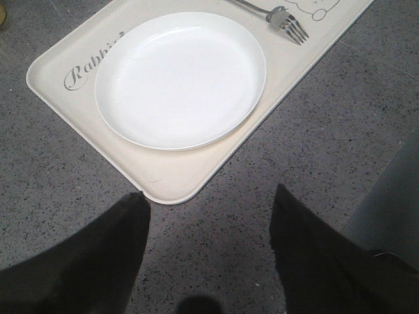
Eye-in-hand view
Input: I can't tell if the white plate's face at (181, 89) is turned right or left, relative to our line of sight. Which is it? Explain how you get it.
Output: Normal (right, down, forward): x=-0.12, y=-0.43, z=-0.89
Result: left
